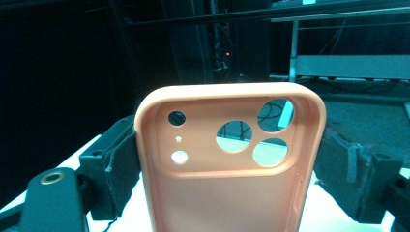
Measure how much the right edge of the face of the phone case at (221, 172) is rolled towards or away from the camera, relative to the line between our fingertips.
1° away
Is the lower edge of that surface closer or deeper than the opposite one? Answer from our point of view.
Deeper
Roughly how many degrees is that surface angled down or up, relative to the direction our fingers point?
0°
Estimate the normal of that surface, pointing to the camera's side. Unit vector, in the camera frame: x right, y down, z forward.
(0.02, 0.31, -0.95)
